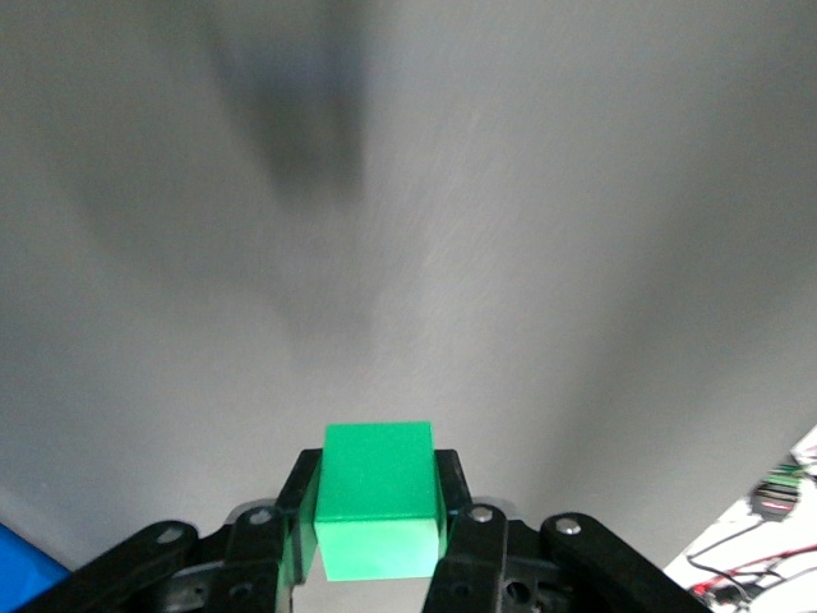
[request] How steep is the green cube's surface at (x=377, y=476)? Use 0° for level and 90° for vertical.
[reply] 83°
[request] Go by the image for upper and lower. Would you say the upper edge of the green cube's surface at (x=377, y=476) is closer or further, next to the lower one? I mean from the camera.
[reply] further
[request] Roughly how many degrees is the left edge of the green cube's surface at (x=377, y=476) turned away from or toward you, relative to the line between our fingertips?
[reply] 2° toward me
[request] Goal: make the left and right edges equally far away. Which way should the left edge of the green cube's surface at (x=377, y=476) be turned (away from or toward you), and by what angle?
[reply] turn it 3° toward me
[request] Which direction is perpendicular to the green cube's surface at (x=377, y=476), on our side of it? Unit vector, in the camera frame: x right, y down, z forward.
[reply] x=0.01, y=-0.83, z=-0.56
